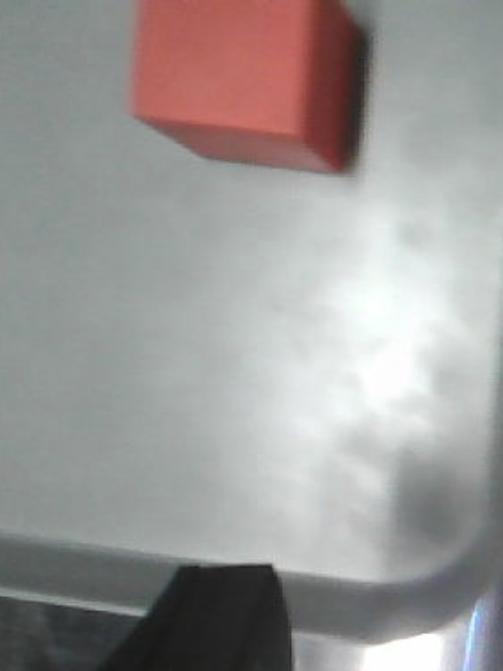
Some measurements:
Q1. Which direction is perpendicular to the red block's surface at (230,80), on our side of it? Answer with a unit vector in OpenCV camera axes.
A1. x=-0.34, y=0.00, z=-0.94

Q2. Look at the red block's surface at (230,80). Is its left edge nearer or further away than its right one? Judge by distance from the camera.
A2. Further away.

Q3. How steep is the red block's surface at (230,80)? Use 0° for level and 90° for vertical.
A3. 2°.

